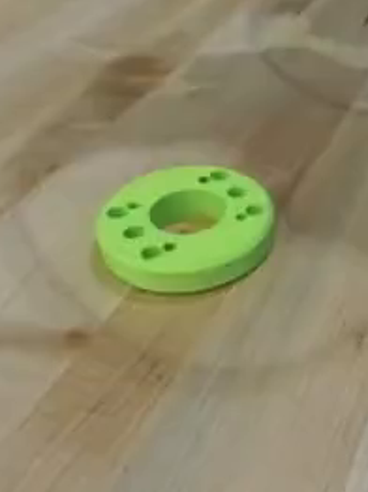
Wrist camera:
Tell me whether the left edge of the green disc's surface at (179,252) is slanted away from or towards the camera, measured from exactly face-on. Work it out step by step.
Normal (right, down, forward): [-0.11, -0.73, -0.67]
Result: Away from the camera
